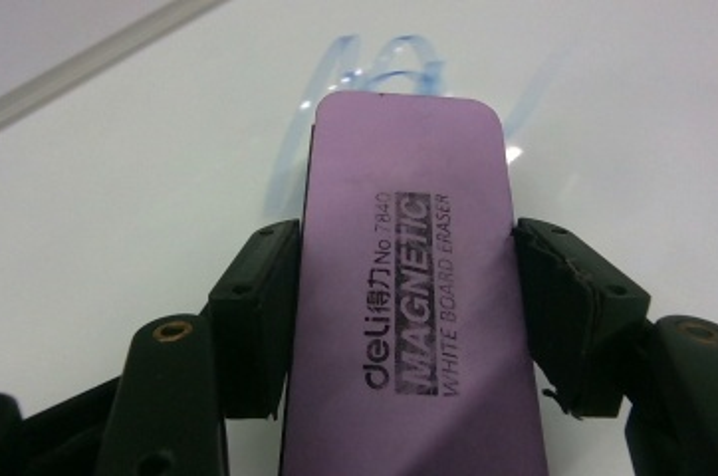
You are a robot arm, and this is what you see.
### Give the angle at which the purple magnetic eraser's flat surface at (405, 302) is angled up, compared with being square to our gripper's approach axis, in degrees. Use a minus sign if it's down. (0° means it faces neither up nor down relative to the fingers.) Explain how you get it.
Normal (right, down, forward): (0.03, -0.43, -0.90)
Fingers: (0.02, -0.30, 0.95)
Result: 43

